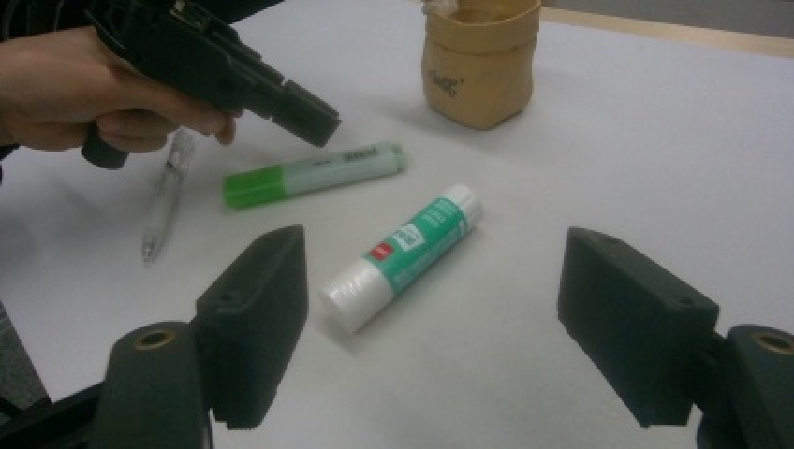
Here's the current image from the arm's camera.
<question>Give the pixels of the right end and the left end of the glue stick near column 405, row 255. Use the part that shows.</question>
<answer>column 476, row 197 and column 332, row 315</answer>
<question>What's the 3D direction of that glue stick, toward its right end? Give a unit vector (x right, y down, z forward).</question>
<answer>(0.72, -0.55, 0.43)</answer>
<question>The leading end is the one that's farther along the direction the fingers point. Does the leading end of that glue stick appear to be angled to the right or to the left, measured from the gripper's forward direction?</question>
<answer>Right</answer>
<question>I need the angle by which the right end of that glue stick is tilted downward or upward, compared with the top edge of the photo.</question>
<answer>Up by 39 deg</answer>
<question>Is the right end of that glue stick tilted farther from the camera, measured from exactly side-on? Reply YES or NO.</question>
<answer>YES</answer>
